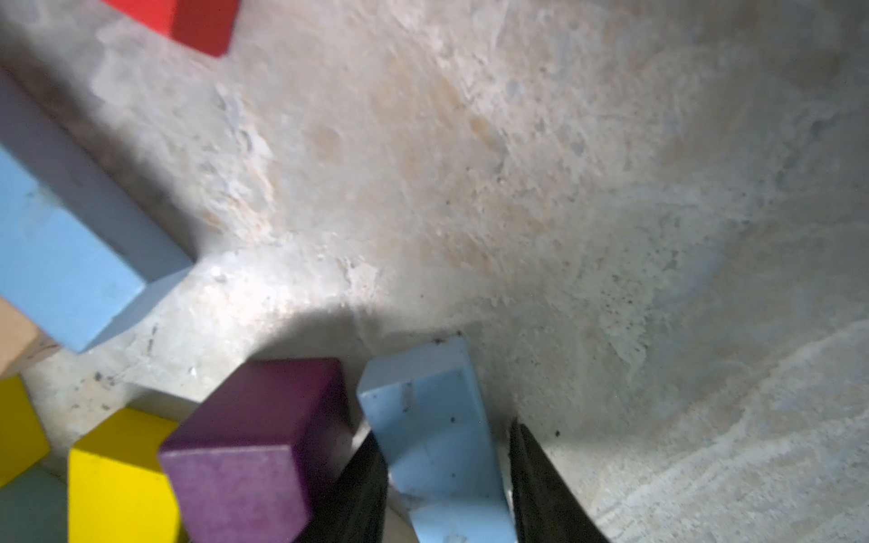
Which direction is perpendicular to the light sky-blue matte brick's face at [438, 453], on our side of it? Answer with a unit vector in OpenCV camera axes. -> (-0.02, 0.28, -0.96)
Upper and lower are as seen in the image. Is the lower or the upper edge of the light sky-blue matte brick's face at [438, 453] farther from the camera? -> lower
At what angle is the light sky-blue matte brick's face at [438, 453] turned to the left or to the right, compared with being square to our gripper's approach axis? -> right by 1 deg
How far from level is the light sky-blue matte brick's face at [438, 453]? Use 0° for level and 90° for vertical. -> 2 deg
